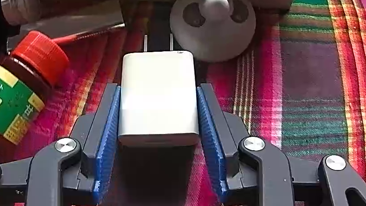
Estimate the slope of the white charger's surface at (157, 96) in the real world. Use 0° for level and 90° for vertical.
4 degrees

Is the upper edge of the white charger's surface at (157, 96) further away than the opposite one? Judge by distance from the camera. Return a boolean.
true

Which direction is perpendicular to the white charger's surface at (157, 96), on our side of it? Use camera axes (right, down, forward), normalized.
[0.02, -0.43, -0.90]

